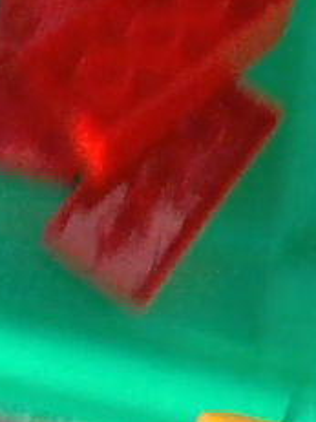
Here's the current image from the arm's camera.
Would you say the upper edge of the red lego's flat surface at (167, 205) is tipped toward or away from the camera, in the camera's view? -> Away
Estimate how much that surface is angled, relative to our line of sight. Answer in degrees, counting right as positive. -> 8
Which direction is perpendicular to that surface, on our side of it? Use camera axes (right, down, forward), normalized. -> x=0.13, y=-0.15, z=-0.98
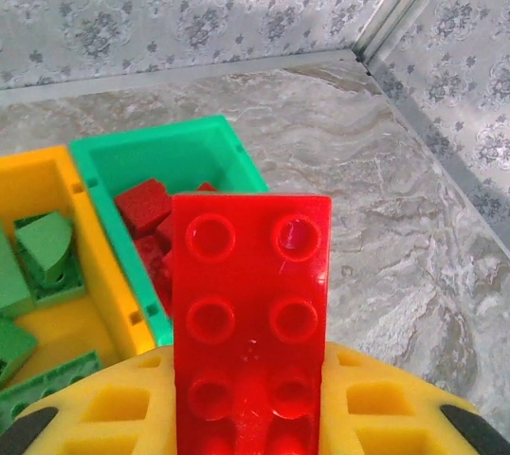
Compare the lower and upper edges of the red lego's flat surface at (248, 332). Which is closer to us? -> Upper
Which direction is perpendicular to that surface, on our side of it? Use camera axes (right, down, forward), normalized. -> x=0.06, y=0.10, z=-0.99
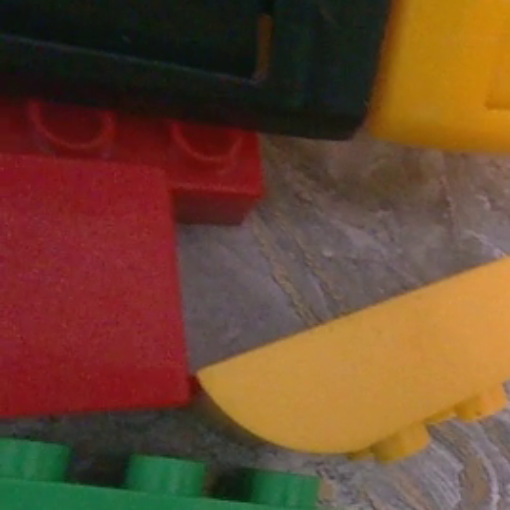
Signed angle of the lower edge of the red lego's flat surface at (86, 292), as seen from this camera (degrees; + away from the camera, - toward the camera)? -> -10
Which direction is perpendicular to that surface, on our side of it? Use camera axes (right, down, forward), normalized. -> x=0.17, y=-0.21, z=-0.96
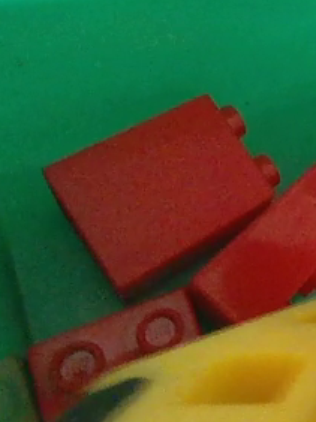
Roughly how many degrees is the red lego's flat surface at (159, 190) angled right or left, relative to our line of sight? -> 3 degrees left
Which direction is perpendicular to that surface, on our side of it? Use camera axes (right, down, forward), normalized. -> x=-0.05, y=-0.20, z=-0.98
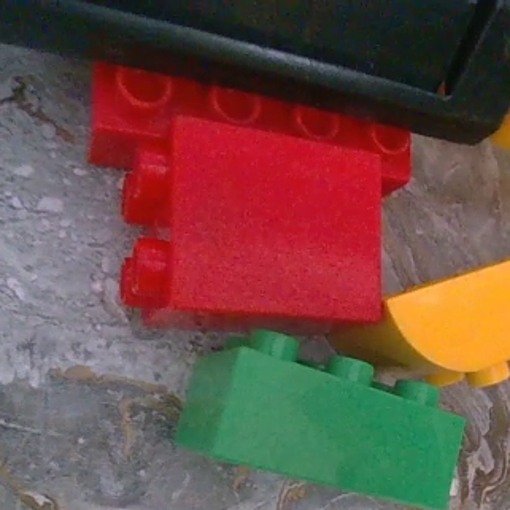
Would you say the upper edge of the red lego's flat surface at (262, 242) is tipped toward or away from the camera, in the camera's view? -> Away
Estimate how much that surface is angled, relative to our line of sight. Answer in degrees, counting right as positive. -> 19
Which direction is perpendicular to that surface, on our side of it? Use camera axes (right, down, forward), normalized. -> x=0.30, y=-0.19, z=-0.93
